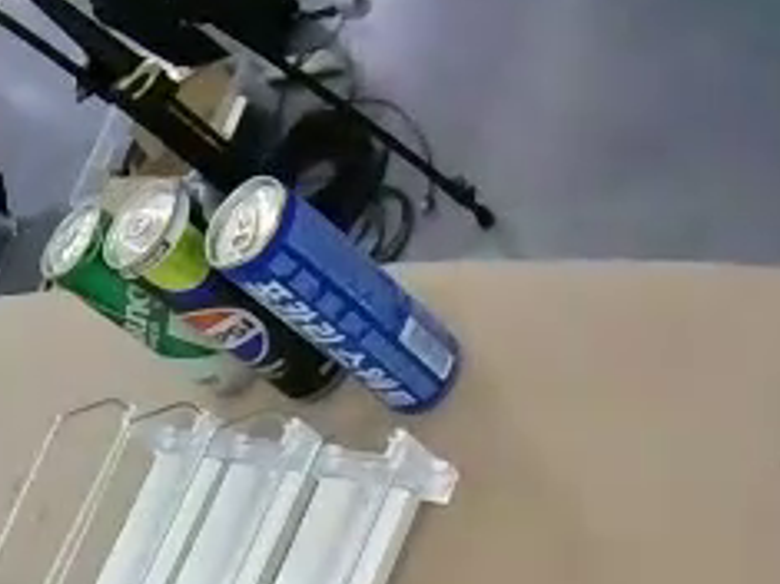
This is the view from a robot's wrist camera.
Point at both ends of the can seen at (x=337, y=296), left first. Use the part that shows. (x=223, y=205) and (x=446, y=393)
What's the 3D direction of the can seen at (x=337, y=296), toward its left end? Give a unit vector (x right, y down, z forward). (-0.64, -0.56, -0.53)
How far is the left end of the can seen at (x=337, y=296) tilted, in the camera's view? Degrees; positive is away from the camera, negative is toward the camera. -31
